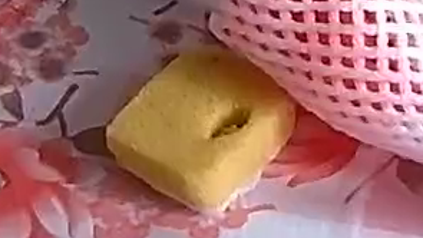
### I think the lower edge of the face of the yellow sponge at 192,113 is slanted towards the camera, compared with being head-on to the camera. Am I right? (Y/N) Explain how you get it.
Normal (right, down, forward): (0.01, -0.64, -0.77)
Result: Y

